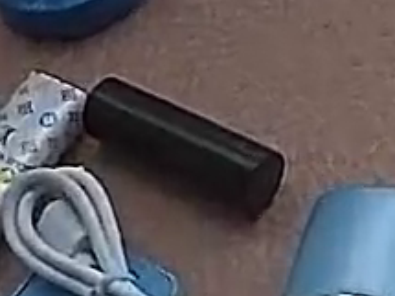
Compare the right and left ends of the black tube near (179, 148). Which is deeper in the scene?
Left.
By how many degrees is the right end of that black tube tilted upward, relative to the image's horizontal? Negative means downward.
-27
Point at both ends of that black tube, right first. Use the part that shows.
(277, 197) and (82, 98)
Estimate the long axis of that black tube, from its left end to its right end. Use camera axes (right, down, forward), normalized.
x=0.81, y=0.40, z=-0.43
